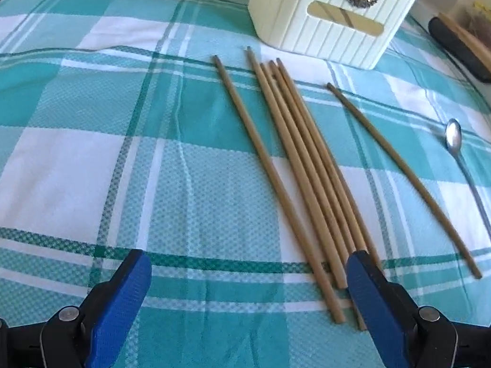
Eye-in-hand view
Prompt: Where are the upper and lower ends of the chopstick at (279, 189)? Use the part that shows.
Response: (214, 56) and (341, 323)

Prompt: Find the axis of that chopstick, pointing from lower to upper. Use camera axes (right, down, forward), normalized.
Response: x=-0.34, y=-0.82, z=0.45

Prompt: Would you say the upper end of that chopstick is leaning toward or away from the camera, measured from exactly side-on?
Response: away from the camera

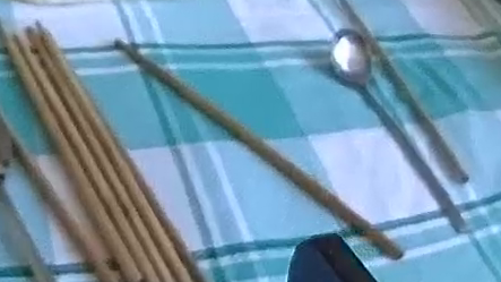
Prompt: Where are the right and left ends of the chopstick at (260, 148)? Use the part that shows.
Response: (401, 257) and (116, 40)

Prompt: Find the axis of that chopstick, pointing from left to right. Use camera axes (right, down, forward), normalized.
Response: x=0.76, y=0.56, z=-0.32

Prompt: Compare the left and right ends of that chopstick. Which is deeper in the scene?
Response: the left end

